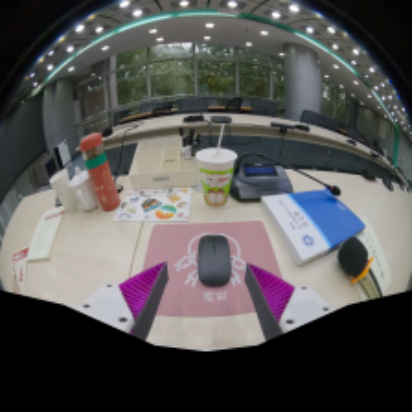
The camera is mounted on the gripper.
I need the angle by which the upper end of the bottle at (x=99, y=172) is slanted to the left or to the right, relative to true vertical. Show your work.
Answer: Ends: upper (x=89, y=134); lower (x=113, y=208)
Axis, lower to upper (right, down, forward): x=-0.04, y=-0.79, z=-0.61
Up: x=-0.02, y=-0.77, z=-0.64
Result: 0°.
